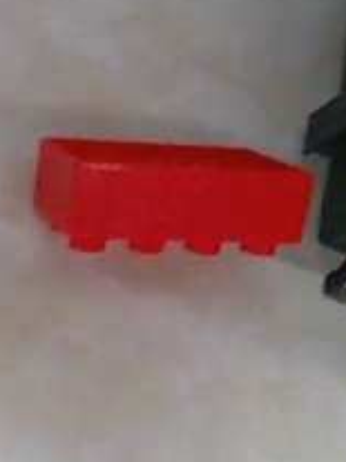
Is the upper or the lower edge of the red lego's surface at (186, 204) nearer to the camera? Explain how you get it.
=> Normal (right, down, forward): [0.41, 0.31, -0.86]
Result: the upper edge
